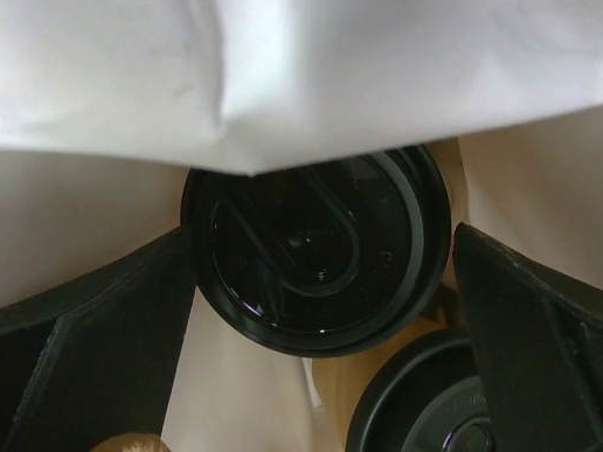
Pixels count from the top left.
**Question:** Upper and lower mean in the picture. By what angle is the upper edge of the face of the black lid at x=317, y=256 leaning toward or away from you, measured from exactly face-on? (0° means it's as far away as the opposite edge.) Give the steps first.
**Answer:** Normal (right, down, forward): [-0.09, 0.24, -0.97]
Result: toward by 18 degrees

